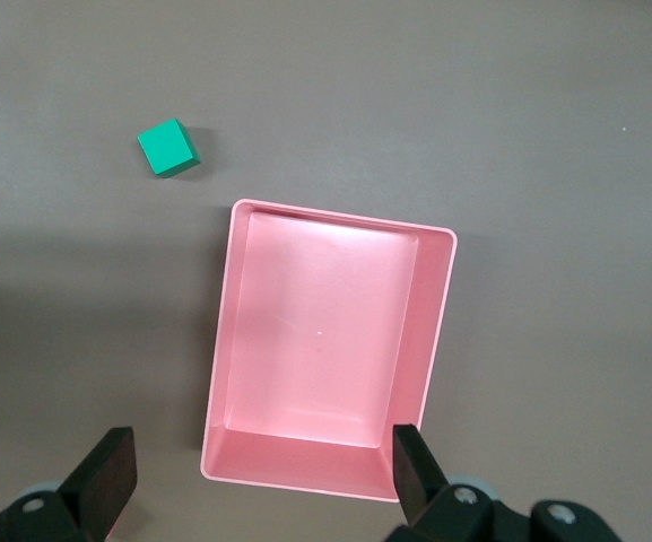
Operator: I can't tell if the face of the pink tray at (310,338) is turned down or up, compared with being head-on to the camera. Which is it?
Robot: down
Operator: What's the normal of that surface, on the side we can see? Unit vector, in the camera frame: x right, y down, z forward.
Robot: x=0.08, y=0.14, z=-0.99
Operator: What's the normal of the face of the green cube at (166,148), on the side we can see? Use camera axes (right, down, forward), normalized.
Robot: x=0.12, y=0.14, z=-0.98
